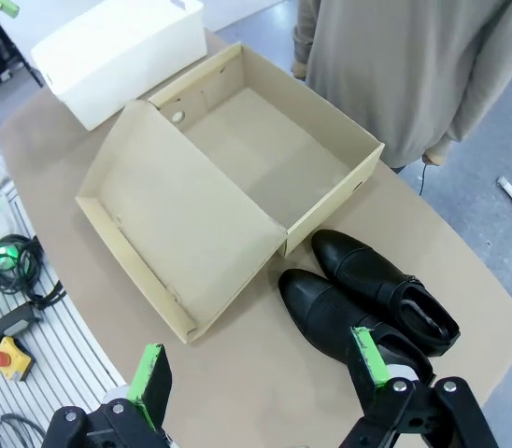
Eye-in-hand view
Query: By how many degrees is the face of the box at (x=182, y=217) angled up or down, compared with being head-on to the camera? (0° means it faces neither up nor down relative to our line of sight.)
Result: 4° down
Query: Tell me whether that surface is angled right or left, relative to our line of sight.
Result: left
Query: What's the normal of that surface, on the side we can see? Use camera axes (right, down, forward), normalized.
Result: (-0.45, 0.07, -0.89)
